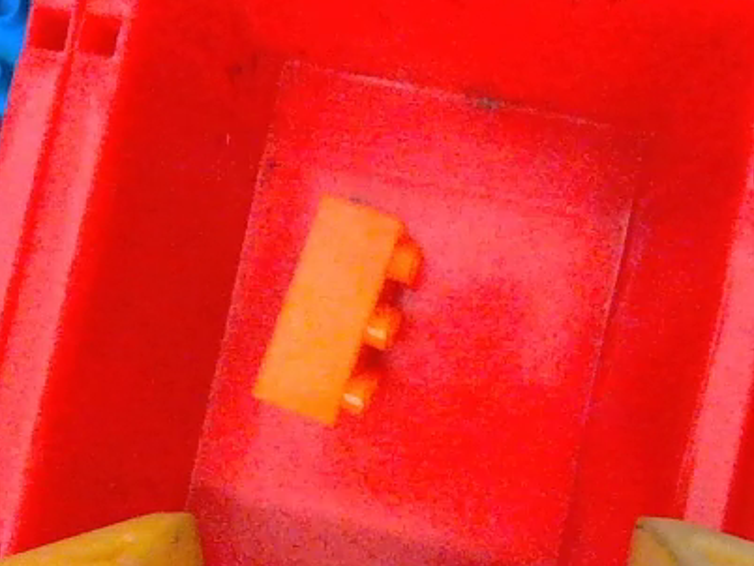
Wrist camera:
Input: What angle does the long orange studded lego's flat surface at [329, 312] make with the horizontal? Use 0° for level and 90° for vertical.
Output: 1 degree
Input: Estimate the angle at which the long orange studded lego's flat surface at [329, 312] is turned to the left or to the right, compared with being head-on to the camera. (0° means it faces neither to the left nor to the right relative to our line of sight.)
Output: to the left by 10 degrees
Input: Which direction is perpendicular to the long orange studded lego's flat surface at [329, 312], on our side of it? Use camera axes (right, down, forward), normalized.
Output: x=-0.11, y=-0.07, z=-0.99
